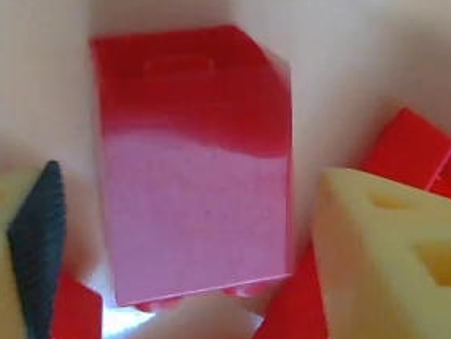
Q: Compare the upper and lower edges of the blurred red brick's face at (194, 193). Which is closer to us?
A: Upper.
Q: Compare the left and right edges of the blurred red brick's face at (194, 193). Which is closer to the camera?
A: Left.
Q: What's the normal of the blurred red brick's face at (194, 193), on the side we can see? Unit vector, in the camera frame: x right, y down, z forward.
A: x=0.19, y=0.51, z=-0.84
